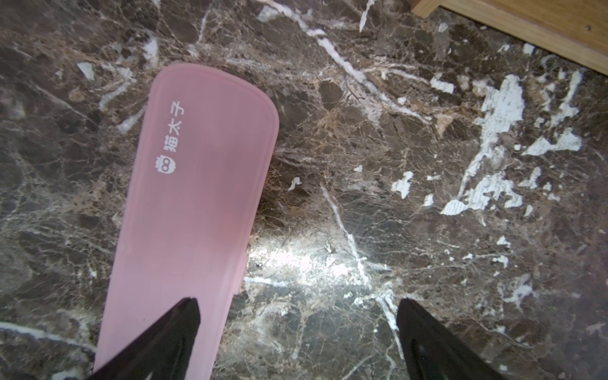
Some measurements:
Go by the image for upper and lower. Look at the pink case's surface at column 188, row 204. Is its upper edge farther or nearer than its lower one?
Nearer.
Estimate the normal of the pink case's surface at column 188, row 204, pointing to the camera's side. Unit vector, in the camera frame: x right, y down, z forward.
[0.13, 0.16, -0.98]
